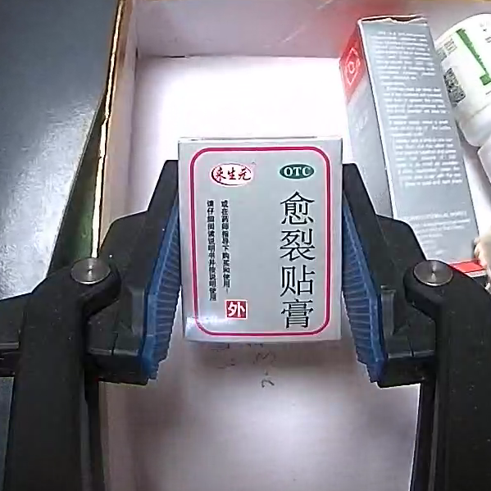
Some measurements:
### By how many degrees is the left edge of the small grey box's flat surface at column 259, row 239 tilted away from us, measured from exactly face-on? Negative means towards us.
-2

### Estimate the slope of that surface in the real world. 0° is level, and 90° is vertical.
24 degrees.

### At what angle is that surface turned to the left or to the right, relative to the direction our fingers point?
1 degree to the right.

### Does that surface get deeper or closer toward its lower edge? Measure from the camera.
Deeper.

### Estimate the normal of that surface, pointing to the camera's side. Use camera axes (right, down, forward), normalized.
(0.00, 0.16, -0.99)

